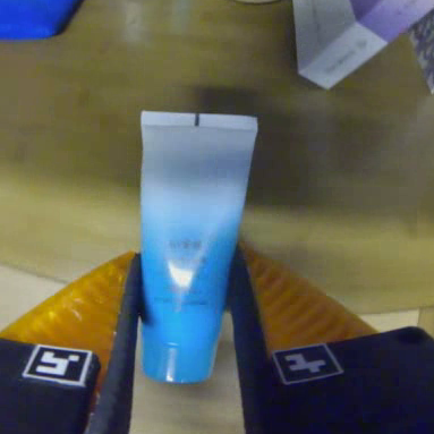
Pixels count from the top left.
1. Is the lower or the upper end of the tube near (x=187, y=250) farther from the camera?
The lower end
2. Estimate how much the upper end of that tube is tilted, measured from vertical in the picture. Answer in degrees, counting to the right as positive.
6
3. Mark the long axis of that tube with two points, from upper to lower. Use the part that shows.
(x=200, y=113) and (x=173, y=382)
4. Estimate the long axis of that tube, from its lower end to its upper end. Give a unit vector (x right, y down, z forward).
(0.08, -0.98, -0.20)
